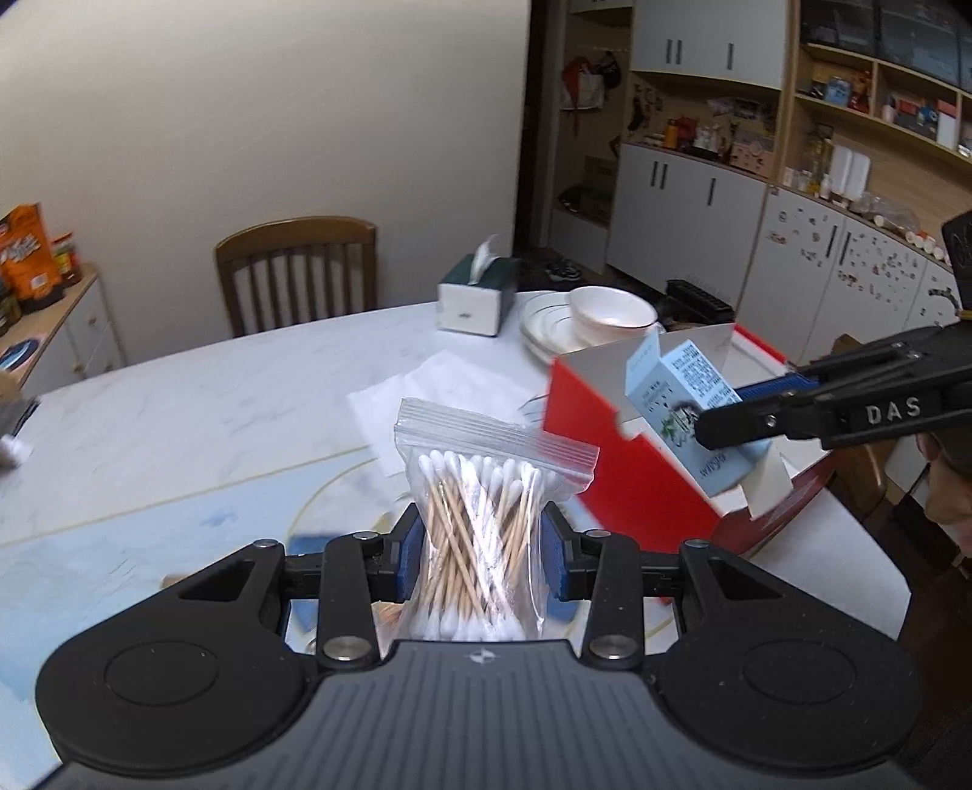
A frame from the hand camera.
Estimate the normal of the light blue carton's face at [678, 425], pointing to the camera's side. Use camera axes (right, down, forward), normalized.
(-0.68, 0.23, -0.70)
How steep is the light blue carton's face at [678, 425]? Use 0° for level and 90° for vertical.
80°
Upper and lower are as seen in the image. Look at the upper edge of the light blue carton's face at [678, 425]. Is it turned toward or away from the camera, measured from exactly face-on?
toward the camera
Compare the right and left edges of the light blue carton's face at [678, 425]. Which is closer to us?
the right edge
